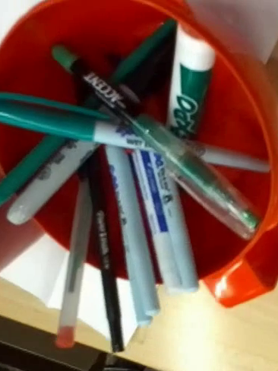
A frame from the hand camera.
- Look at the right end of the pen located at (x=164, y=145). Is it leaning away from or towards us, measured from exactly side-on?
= Towards
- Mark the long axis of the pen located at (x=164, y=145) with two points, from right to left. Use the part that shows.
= (x=257, y=231) and (x=56, y=44)
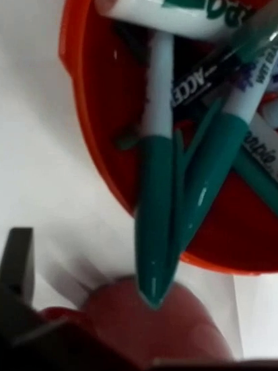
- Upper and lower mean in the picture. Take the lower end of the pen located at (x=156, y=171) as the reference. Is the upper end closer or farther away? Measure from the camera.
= Farther away
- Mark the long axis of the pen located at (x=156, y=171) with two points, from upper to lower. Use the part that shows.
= (x=162, y=31) and (x=151, y=307)
